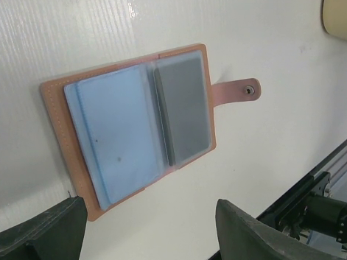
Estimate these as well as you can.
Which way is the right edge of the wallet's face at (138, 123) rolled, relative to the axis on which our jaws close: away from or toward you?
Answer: Away from me
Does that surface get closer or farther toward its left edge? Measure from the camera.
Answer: Closer
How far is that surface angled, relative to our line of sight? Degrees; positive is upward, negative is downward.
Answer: -5
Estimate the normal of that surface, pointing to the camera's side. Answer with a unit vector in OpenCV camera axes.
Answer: x=0.71, y=0.10, z=-0.70
